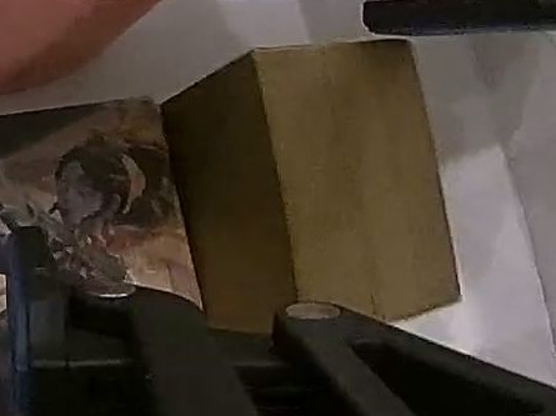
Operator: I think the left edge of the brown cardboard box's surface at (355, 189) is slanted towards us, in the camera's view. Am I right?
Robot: yes
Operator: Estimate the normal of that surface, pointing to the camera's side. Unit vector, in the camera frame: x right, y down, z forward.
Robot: (0.54, -0.13, -0.83)
